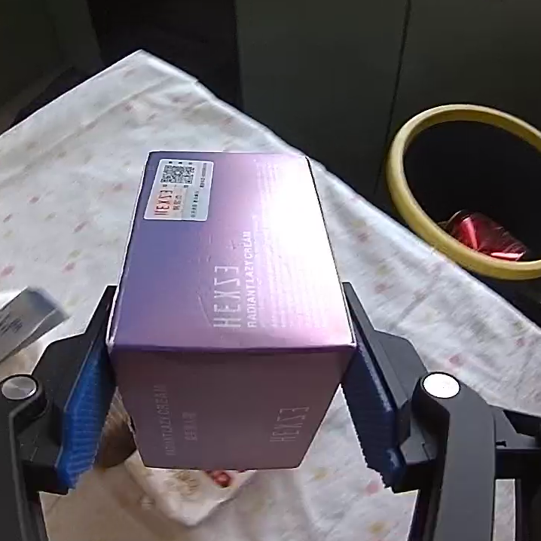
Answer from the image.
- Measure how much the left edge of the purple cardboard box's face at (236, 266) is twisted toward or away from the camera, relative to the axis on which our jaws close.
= Toward by 1 degree.
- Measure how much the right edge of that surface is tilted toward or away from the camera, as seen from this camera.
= Away by 4 degrees.
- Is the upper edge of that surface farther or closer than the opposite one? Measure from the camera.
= Farther.
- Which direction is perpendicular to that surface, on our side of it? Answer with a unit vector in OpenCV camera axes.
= x=0.10, y=-0.68, z=-0.72
